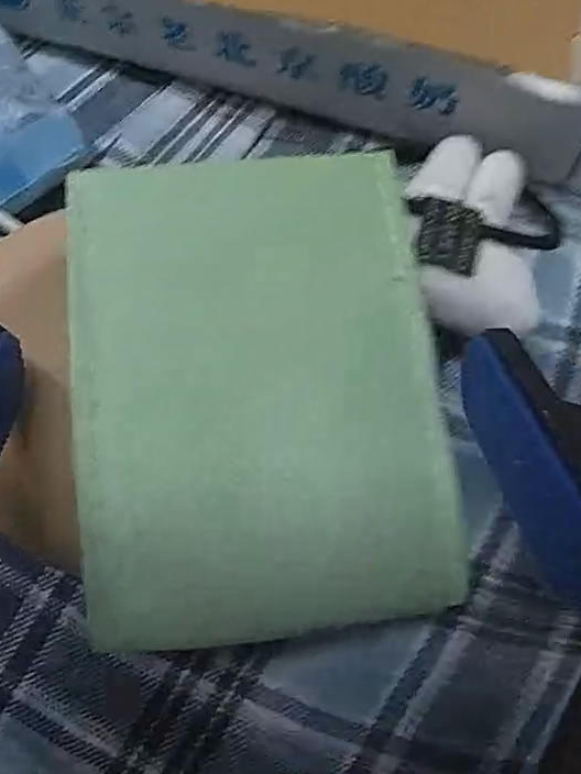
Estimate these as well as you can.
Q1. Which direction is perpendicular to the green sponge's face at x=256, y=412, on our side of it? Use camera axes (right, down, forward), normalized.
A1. x=0.08, y=-0.20, z=-0.98

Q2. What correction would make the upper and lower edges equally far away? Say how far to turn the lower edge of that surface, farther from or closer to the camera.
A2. Turn it 9 degrees farther from the camera

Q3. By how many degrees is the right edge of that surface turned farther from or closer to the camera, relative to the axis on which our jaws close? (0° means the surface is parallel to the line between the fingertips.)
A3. 0 degrees

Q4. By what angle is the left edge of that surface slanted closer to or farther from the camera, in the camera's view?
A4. 2 degrees closer

